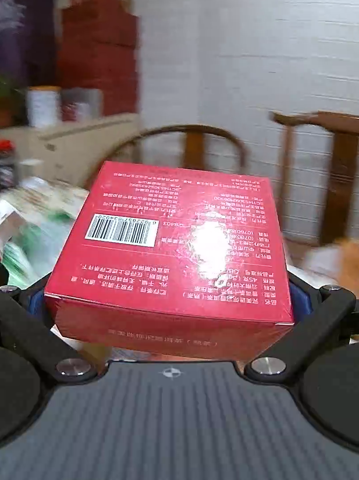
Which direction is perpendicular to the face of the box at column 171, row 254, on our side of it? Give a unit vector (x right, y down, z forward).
(0.07, -0.66, -0.75)

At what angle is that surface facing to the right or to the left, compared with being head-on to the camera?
4 degrees to the right

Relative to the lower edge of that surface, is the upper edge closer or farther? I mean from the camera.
Farther

